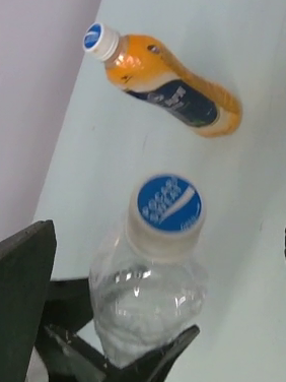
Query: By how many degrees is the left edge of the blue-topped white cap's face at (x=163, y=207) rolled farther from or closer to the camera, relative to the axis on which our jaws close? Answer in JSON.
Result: {"direction": "closer", "degrees": 9}
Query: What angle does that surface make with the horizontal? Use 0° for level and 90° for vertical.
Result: 49 degrees.
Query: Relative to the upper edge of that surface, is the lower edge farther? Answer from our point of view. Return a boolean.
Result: False
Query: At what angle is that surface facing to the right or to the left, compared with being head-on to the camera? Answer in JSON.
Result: {"direction": "right", "degrees": 8}
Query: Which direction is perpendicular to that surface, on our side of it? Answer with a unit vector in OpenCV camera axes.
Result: x=0.08, y=-0.42, z=-0.90
